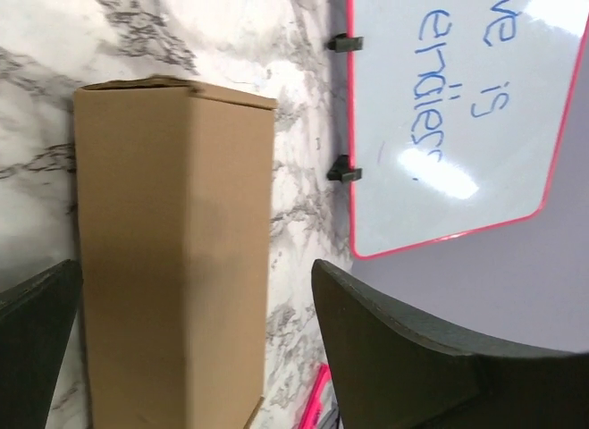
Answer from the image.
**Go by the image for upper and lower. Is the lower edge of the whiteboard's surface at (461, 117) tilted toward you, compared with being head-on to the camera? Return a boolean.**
False

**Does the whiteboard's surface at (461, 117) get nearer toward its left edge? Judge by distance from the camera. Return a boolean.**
True

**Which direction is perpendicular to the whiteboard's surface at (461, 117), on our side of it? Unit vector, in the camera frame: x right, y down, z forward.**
x=0.34, y=0.41, z=-0.85

